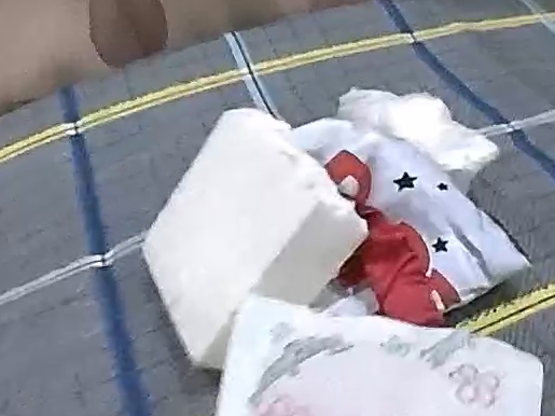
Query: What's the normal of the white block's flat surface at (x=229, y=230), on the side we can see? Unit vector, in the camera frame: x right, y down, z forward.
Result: [-0.72, -0.28, -0.63]
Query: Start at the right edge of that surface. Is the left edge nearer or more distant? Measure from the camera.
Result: More distant.
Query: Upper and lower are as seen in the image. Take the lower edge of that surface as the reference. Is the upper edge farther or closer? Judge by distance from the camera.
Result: Farther.
